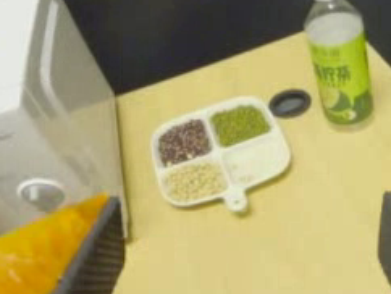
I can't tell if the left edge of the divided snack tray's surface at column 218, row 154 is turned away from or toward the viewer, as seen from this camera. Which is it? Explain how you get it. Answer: Normal (right, down, forward): x=-0.32, y=-0.62, z=-0.72
Result: Away from the viewer.
